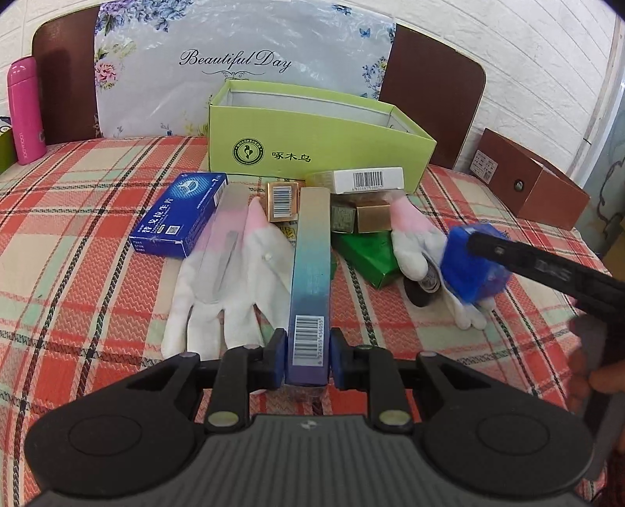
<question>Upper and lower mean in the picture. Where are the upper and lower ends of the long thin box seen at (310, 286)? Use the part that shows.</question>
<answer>(313, 187) and (306, 385)</answer>
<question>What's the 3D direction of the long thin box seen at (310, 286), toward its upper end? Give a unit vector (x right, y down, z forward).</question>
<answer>x=0.02, y=-0.75, z=0.67</answer>
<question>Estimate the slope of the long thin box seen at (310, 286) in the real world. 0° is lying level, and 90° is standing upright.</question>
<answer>5 degrees</answer>
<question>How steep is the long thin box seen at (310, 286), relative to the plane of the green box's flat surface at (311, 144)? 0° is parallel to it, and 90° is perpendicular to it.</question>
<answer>82 degrees</answer>
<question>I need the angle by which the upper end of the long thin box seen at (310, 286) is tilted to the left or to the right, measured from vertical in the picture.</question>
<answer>To the right by 2 degrees</answer>
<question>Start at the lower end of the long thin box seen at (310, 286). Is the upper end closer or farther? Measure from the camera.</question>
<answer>Farther</answer>
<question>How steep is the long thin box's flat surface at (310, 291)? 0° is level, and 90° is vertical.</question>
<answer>9 degrees</answer>
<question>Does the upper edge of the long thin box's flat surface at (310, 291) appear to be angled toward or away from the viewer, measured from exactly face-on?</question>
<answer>Away from the viewer</answer>
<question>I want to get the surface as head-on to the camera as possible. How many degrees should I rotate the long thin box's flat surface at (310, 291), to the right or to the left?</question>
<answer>Turn it to the left by 4 degrees</answer>
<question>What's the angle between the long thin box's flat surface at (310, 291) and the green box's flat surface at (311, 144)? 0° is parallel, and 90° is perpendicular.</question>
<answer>88 degrees</answer>
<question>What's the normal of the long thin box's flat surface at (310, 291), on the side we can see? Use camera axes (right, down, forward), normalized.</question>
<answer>x=0.07, y=-0.66, z=-0.75</answer>
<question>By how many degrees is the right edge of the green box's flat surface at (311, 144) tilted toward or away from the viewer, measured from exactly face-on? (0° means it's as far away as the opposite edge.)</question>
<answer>Away from the viewer by 7 degrees</answer>
